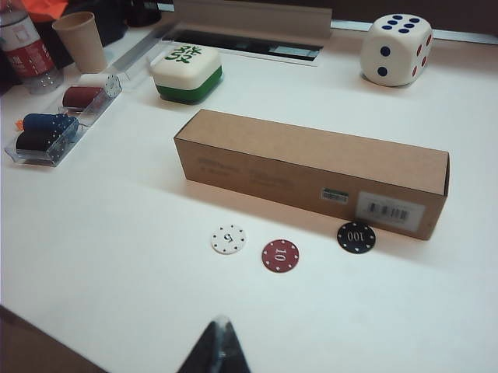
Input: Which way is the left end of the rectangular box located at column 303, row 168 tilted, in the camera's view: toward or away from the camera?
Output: Away
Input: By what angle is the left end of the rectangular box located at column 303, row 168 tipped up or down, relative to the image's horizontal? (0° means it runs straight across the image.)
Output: 12° up
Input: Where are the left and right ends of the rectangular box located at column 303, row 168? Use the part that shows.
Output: column 173, row 141 and column 446, row 197
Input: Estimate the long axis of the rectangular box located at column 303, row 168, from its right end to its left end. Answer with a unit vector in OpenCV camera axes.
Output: x=-0.90, y=-0.22, z=0.37
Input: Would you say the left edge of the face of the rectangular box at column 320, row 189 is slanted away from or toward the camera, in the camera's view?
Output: Away
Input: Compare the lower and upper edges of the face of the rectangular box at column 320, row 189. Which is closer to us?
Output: Upper
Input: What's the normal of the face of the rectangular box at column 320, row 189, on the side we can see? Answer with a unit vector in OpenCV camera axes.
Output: x=-0.42, y=0.65, z=-0.64
